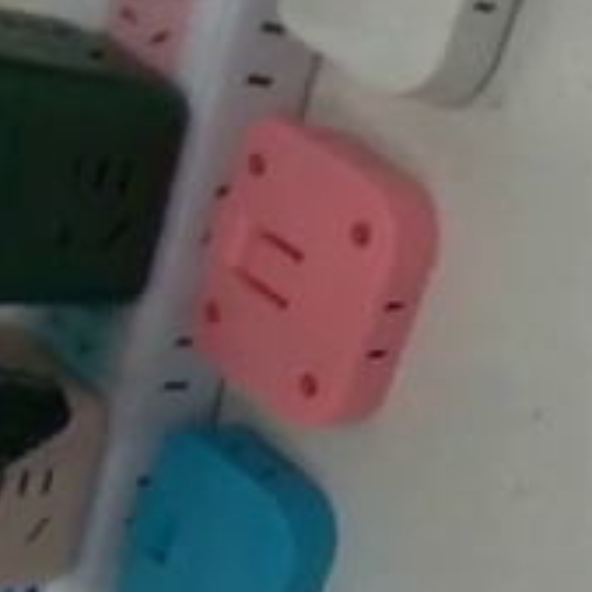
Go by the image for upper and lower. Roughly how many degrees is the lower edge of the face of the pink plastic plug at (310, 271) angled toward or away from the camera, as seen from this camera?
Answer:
0 degrees.
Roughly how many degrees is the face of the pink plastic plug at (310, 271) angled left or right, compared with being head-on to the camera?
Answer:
46 degrees left.
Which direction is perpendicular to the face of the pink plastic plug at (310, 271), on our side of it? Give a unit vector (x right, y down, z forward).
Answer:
[-0.72, 0.02, -0.69]
